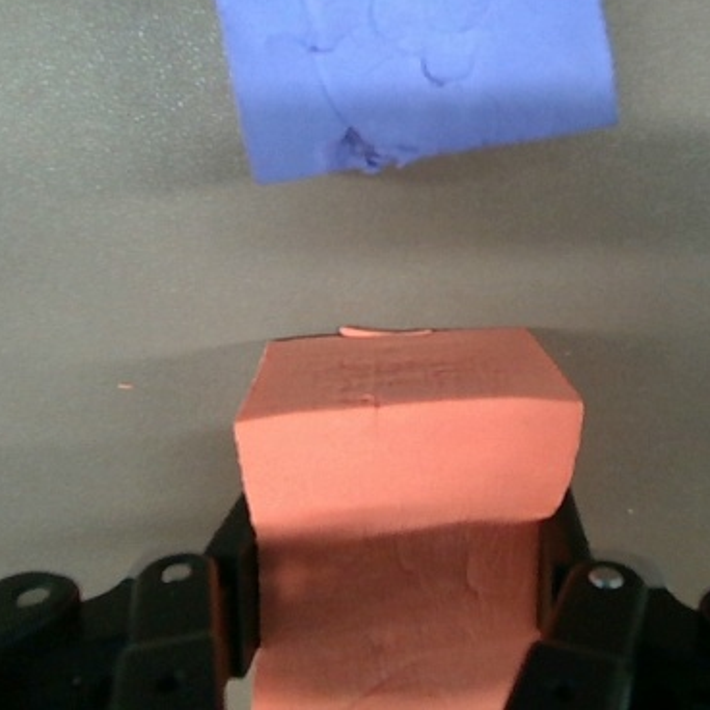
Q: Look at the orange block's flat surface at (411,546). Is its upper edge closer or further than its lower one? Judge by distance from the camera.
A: closer
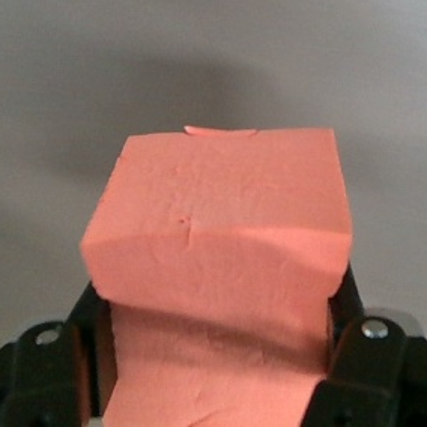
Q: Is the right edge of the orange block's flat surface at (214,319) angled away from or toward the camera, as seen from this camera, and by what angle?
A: toward by 3 degrees
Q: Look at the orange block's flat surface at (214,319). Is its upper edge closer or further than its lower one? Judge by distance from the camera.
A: closer
